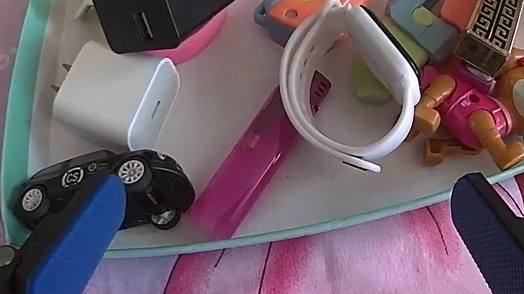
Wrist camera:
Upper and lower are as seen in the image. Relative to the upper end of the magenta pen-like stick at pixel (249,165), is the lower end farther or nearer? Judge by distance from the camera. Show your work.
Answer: Ends: lower (206,232); upper (292,98)
Axis, upper to lower (right, down, forward): x=-0.52, y=0.82, z=-0.22
Result: Nearer
